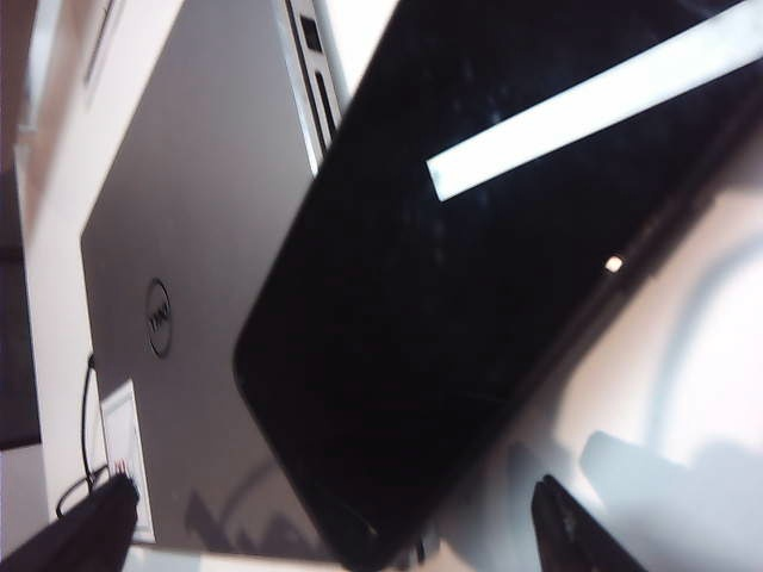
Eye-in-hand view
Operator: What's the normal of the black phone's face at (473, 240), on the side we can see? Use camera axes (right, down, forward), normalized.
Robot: x=-0.69, y=-0.01, z=-0.72
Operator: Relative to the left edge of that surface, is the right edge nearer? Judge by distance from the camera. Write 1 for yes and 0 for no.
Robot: 1
